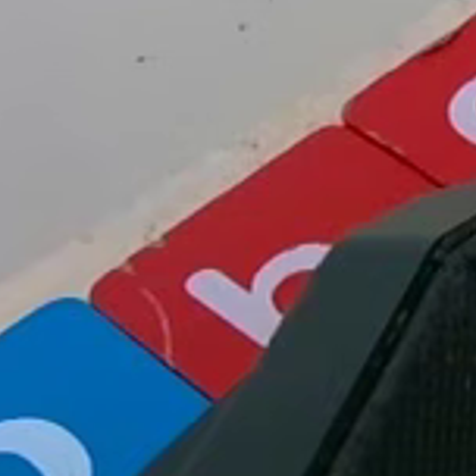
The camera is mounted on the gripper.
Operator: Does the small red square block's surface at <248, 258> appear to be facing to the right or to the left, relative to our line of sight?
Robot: To the left
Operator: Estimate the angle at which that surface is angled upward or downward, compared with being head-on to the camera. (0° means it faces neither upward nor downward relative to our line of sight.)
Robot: 41 degrees upward
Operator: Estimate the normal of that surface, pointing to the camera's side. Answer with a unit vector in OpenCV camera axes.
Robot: [-0.28, -0.64, -0.72]
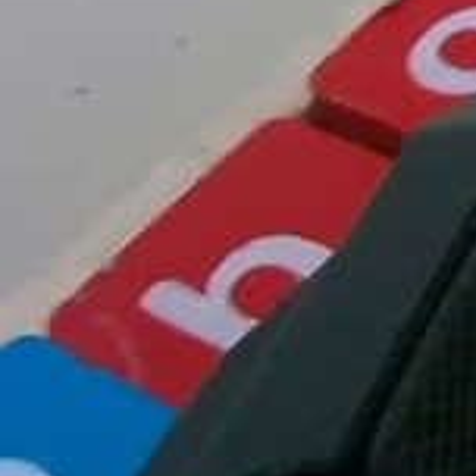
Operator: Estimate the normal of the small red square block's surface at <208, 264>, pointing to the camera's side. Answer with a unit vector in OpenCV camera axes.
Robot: [-0.45, -0.59, -0.67]
